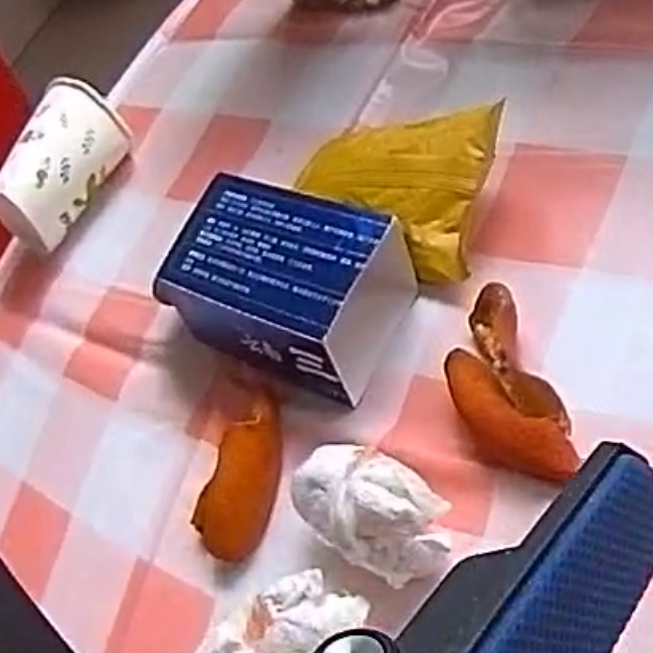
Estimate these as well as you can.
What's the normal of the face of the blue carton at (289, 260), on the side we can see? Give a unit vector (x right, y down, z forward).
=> [-0.48, -0.49, -0.73]
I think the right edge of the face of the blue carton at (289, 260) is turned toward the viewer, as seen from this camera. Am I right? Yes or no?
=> yes
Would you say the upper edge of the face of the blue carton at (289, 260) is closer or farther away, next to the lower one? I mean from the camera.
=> farther away
